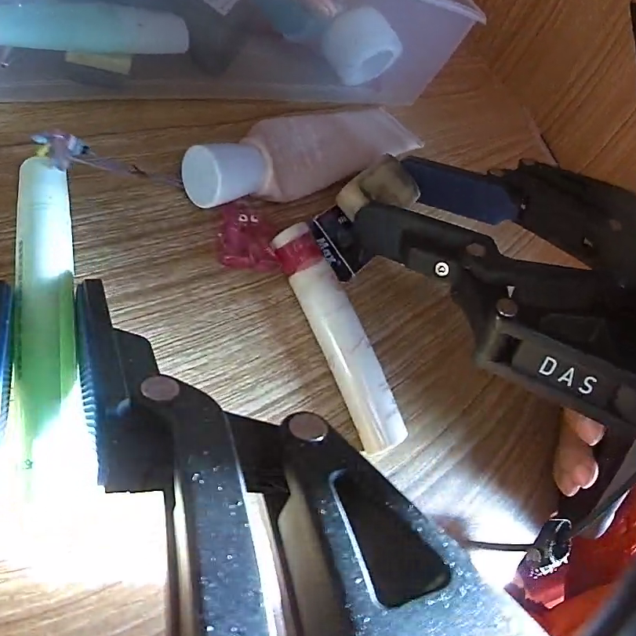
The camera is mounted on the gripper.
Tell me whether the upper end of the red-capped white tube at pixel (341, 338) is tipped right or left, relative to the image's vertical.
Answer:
Left
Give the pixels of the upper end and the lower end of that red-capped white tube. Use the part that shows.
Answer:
(285, 229) and (387, 450)
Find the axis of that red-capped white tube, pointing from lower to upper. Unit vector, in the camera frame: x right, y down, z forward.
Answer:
[-0.47, -0.88, 0.05]
